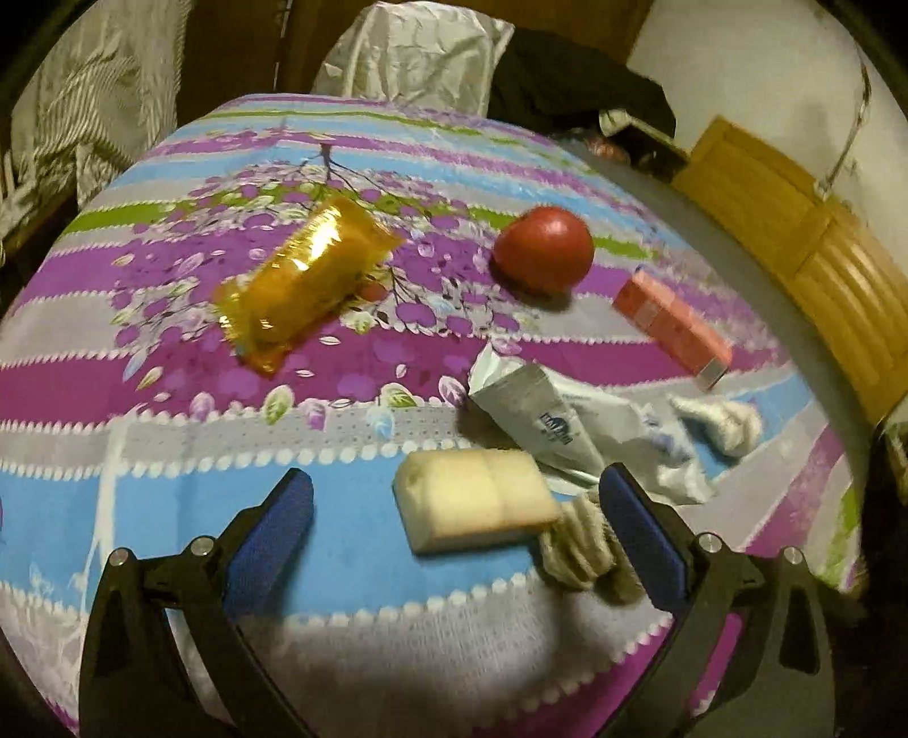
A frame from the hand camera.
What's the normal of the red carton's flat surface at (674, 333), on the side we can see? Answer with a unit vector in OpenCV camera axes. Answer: x=-0.60, y=0.29, z=-0.74
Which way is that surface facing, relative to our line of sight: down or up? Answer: down
